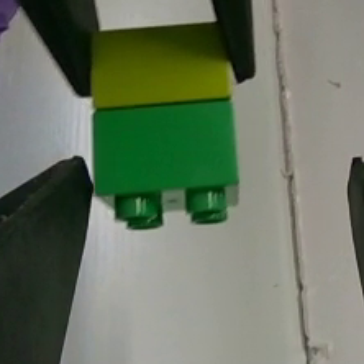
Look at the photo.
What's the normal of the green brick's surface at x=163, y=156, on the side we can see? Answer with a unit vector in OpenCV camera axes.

(-0.09, -0.17, -0.98)

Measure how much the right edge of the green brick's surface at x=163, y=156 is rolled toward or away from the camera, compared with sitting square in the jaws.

0 deg

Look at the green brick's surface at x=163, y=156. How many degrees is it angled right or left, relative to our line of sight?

left by 7 deg

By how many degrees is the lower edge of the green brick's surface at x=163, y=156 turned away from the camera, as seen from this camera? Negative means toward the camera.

-12

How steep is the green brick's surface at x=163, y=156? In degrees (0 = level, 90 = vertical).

32 deg

